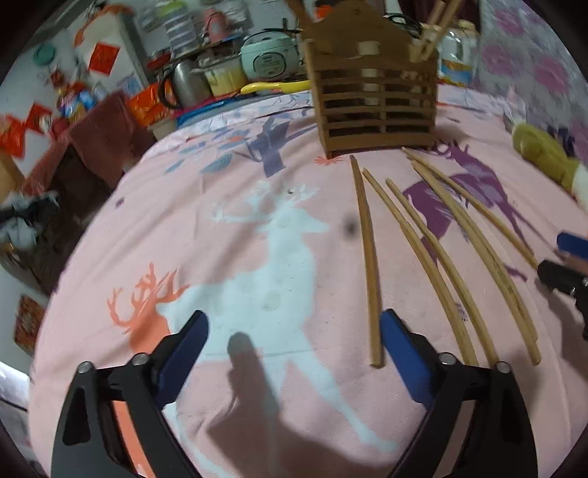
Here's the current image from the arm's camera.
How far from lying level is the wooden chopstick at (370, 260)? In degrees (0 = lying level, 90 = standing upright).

0°.

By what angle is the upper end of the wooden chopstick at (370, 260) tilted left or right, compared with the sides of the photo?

Left by 6°.

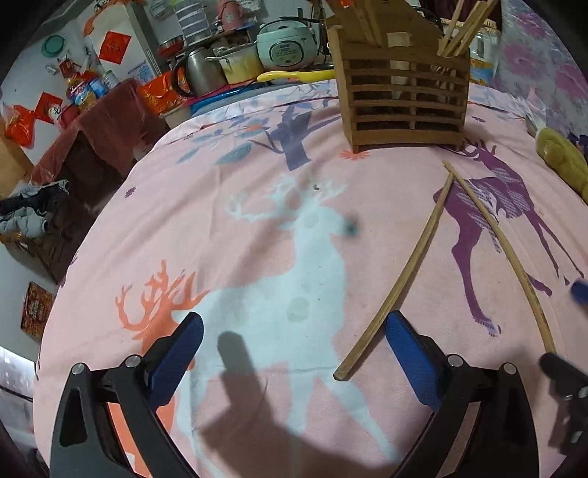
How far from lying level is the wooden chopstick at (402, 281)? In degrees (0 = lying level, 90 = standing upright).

0°.

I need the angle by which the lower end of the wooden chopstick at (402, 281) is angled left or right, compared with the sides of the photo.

Left by 30°.

